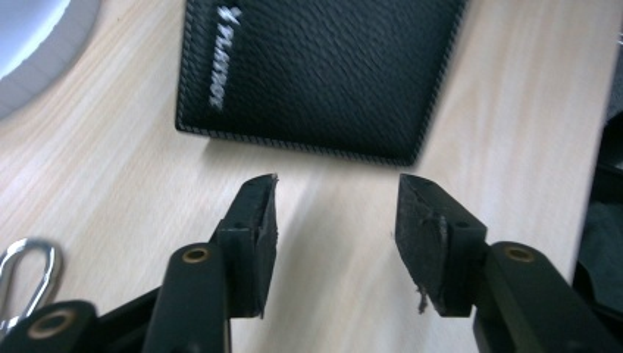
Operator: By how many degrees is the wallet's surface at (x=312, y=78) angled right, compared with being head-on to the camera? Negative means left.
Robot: 7
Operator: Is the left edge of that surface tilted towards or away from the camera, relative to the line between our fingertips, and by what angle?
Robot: 7 deg towards the camera
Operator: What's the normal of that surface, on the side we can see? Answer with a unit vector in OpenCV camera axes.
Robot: [0.13, 0.27, -0.95]
